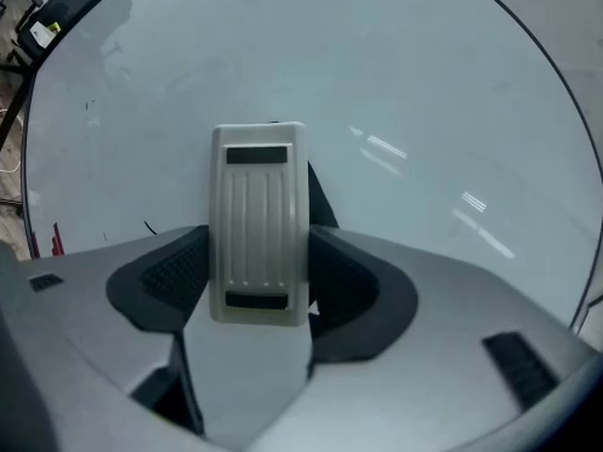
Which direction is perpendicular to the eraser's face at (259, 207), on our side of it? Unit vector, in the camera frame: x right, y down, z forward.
x=0.10, y=0.14, z=-0.99
